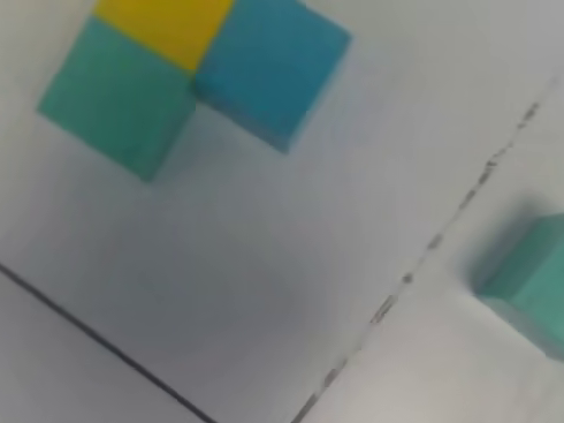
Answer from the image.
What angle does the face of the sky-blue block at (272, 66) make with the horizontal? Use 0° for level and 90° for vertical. 4 degrees
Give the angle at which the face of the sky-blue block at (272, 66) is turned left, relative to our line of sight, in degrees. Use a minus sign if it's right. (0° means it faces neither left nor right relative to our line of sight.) -7
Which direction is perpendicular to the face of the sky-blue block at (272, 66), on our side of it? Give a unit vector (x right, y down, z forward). (0.13, -0.02, -0.99)
